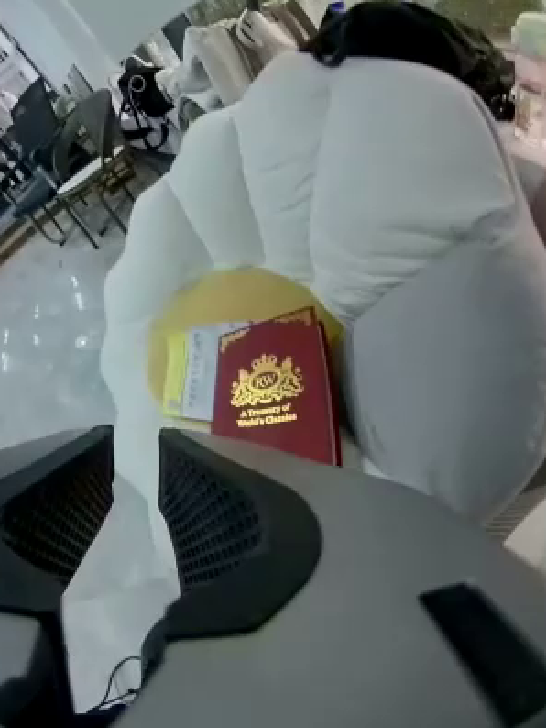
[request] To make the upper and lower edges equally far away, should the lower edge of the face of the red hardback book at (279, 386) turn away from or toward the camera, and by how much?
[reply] turn it away from the camera by 20°
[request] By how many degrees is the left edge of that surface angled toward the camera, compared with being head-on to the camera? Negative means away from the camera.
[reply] -25
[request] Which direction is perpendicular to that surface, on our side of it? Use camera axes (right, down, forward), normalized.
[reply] [-0.42, -0.38, -0.83]
